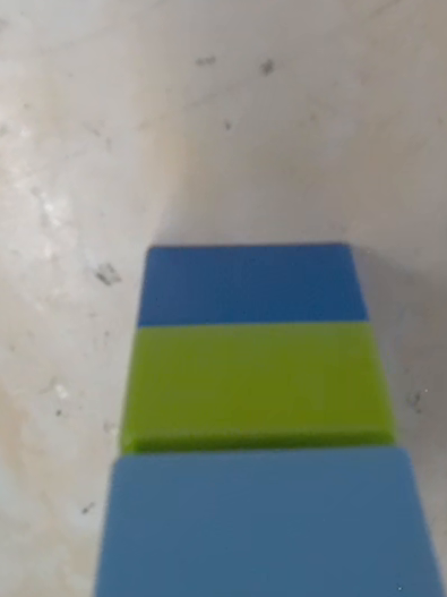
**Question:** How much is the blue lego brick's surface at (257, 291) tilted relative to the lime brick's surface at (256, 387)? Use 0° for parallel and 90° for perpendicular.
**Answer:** 8°

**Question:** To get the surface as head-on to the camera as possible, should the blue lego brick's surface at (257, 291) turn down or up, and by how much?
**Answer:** Turn it 58° down

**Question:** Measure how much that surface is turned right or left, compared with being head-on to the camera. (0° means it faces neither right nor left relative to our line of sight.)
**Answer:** 0°

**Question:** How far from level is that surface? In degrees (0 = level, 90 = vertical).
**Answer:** 87°

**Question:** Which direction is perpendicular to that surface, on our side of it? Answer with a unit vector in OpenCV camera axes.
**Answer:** (-0.03, -0.85, -0.53)

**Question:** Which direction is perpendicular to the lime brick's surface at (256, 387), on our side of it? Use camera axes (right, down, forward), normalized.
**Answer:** (-0.03, -0.77, -0.64)

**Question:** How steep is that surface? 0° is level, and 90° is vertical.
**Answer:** 86°

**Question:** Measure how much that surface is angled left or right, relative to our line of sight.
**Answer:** 0°

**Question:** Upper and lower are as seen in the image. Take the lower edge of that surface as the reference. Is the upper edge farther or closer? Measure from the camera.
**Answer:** Farther

